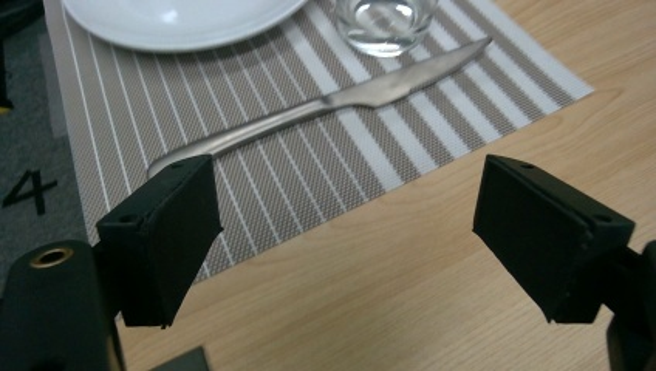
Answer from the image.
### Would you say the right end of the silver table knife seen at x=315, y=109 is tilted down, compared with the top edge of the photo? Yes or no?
No

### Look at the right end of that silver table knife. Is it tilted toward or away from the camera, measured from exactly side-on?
Away from the camera

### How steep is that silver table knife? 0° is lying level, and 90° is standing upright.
0°

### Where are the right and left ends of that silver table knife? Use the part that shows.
x=493, y=51 and x=144, y=166

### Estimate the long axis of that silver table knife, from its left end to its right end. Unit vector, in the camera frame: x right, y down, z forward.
x=0.93, y=-0.34, z=0.14

